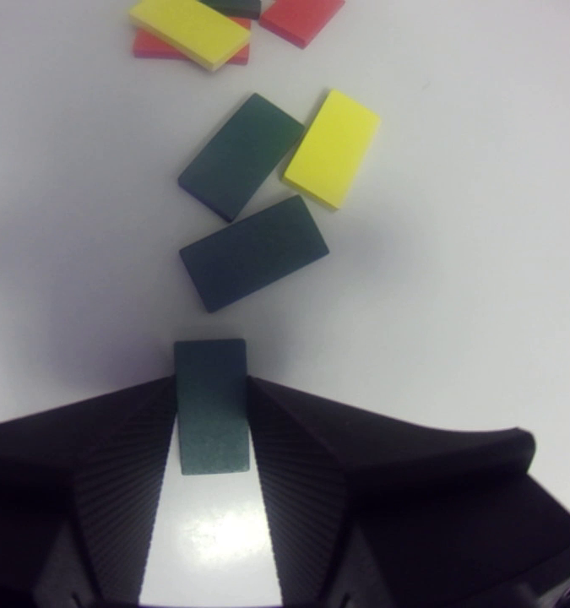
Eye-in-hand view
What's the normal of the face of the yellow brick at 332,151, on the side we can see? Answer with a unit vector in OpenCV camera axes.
x=0.23, y=-0.02, z=-0.97
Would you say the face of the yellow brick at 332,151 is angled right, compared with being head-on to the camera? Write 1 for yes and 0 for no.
1
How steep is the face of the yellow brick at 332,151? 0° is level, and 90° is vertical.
0 degrees
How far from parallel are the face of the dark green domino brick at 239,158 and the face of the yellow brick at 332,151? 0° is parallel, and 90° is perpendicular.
2 degrees
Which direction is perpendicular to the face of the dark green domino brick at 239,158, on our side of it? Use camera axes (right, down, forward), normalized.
x=0.21, y=-0.03, z=-0.98
